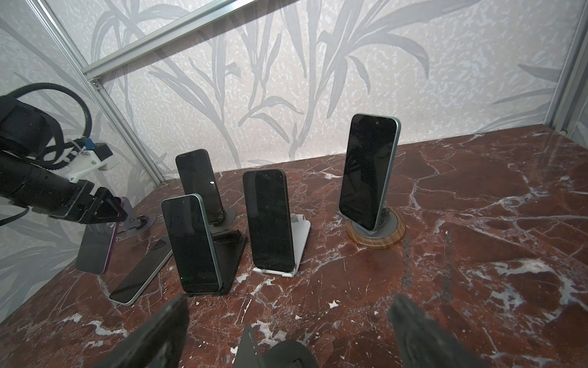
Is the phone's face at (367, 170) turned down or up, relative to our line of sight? Down.
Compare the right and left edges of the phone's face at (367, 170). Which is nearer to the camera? Right.
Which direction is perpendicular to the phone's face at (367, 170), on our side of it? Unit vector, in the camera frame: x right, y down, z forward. x=-0.83, y=0.16, z=-0.53
